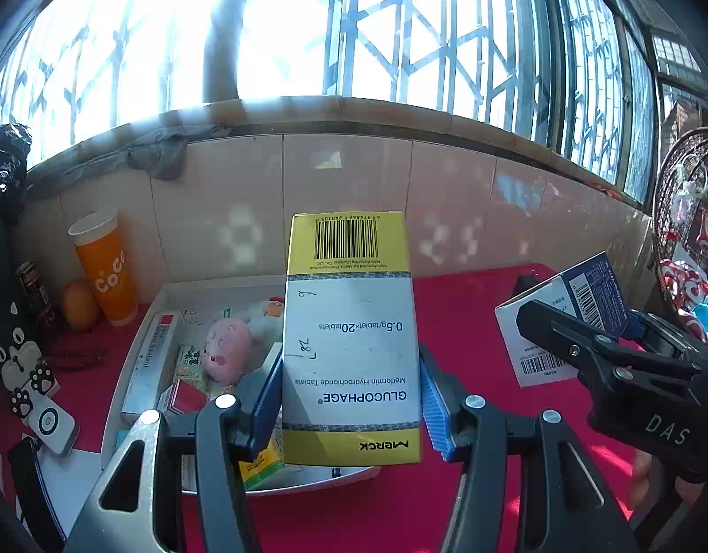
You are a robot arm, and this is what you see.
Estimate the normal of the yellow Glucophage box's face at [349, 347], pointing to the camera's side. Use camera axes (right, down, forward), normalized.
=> [-0.04, -0.40, -0.92]
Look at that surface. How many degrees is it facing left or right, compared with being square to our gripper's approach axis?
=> 5 degrees left
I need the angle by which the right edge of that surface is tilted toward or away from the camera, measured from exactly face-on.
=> 3 degrees toward
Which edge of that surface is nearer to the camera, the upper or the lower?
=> lower
